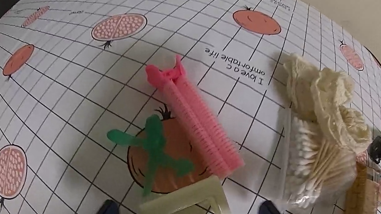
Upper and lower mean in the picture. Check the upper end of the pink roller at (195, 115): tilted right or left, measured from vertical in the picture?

Left

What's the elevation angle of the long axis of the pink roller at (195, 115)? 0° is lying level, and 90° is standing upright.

0°

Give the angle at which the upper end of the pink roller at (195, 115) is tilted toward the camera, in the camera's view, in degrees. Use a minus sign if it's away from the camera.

-24

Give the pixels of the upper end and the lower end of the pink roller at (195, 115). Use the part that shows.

(157, 59) and (230, 173)

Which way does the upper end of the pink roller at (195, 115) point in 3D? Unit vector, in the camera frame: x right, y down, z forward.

(-0.49, -0.77, 0.41)

